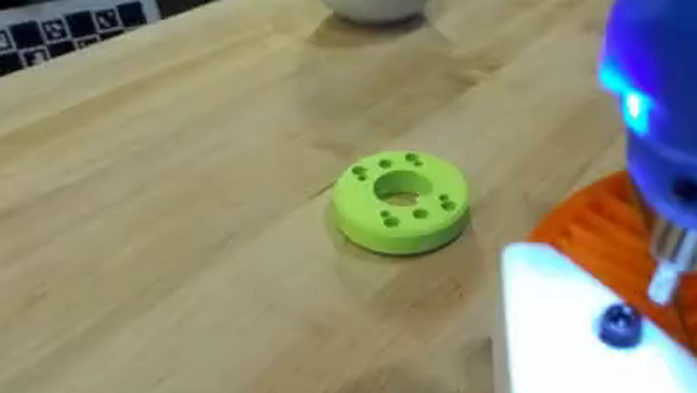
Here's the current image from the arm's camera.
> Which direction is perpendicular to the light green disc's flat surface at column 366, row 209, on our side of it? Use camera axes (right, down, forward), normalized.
x=-0.06, y=-0.77, z=-0.64
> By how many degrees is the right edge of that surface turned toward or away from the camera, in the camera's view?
4 degrees toward the camera.
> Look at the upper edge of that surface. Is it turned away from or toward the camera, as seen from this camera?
Away from the camera.
